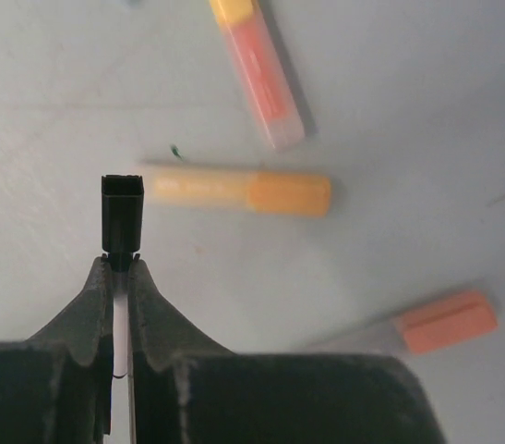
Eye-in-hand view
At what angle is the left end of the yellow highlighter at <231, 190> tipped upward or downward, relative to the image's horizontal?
4 degrees up
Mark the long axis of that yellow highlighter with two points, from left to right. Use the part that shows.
<141, 184> and <331, 196>
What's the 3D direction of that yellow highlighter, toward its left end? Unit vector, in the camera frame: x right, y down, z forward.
x=-1.00, y=-0.09, z=-0.03
